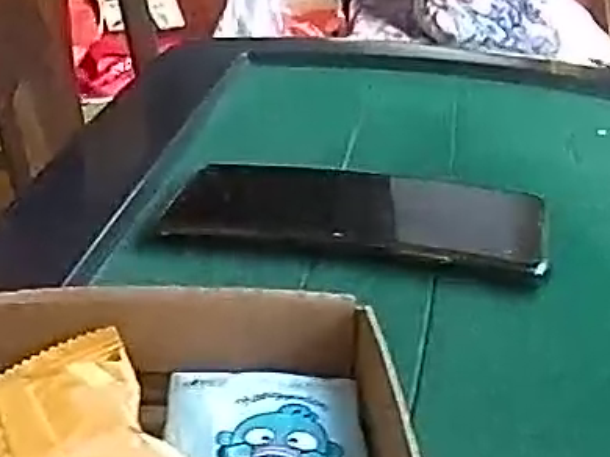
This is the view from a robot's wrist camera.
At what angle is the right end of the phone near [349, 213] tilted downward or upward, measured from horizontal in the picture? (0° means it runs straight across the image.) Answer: down by 7 degrees
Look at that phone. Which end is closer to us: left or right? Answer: right
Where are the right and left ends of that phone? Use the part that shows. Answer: [547, 246] and [147, 200]
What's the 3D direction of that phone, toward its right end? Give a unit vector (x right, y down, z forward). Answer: [0.96, 0.03, -0.27]
